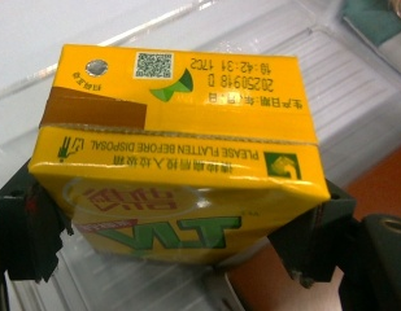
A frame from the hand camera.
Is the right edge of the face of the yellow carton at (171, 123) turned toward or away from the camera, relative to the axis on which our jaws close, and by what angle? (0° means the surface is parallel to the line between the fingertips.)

toward the camera by 2 degrees

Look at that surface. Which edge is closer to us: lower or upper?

the lower edge

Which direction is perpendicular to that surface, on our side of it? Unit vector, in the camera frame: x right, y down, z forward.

(0.18, -0.43, -0.89)

